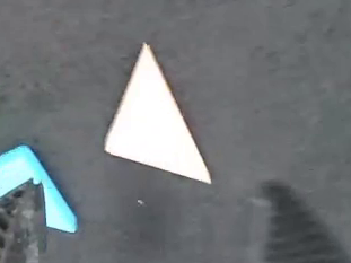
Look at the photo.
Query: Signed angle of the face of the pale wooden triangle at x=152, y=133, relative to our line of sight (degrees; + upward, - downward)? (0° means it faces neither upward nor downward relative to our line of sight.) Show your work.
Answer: Normal (right, down, forward): [0.02, 0.51, -0.86]
Result: -31
